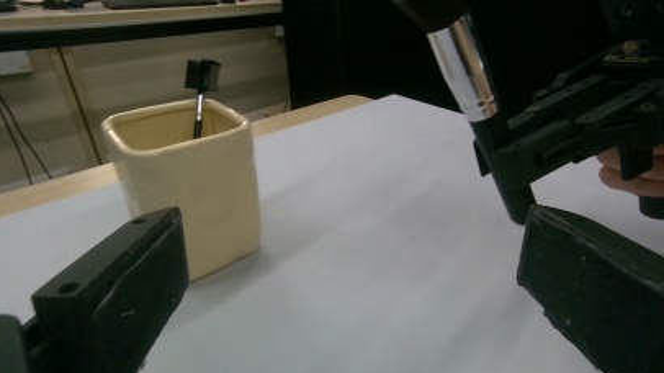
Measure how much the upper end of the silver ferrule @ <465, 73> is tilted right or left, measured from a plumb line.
left by 32 degrees
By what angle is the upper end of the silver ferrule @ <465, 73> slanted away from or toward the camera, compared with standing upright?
toward the camera by 8 degrees
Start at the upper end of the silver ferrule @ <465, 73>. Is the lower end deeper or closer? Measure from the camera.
deeper
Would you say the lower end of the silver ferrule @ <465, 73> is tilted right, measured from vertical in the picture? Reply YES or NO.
YES
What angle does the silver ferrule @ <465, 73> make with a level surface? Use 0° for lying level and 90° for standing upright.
57 degrees
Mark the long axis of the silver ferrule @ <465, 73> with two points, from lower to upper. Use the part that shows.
<483, 119> and <445, 25>
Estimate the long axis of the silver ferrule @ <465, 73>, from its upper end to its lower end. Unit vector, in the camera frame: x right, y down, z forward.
[0.51, 0.77, 0.38]
